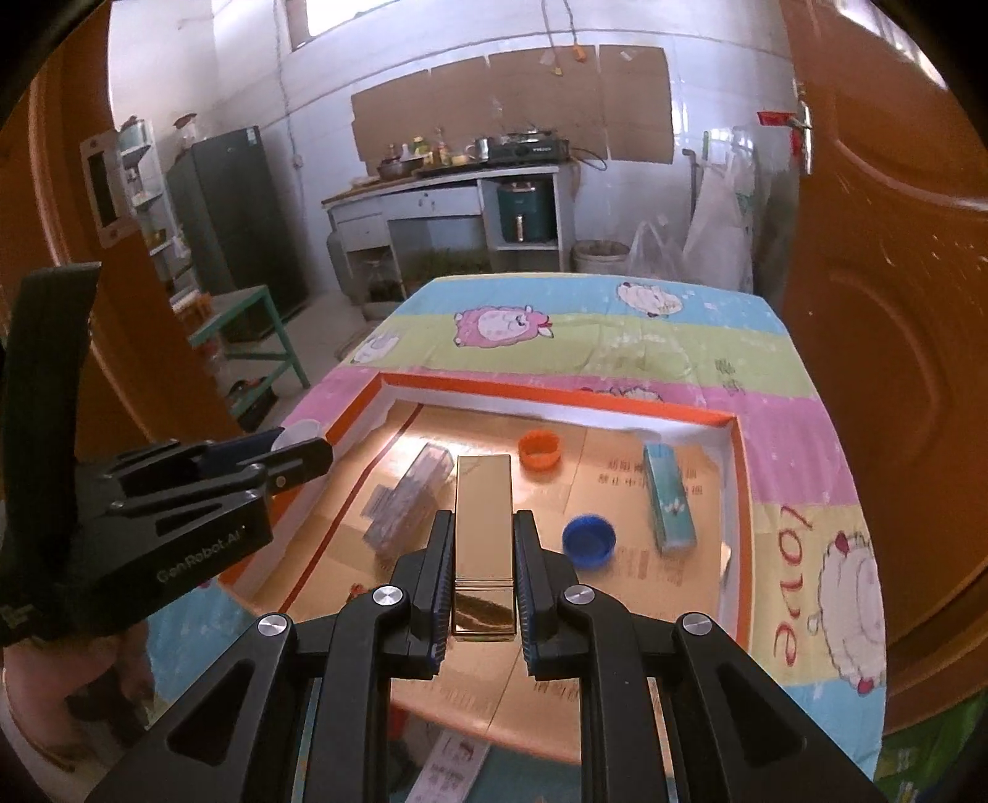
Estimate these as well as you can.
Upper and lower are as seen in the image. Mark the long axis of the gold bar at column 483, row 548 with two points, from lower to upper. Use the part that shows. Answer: column 484, row 640 and column 482, row 454
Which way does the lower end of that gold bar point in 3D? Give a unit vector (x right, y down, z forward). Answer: x=0.02, y=0.74, z=-0.67
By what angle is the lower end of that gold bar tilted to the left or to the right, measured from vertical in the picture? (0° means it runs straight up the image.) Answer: To the right by 1 degree
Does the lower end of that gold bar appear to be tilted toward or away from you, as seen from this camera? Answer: Toward me
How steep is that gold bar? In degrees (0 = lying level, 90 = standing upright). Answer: 10 degrees
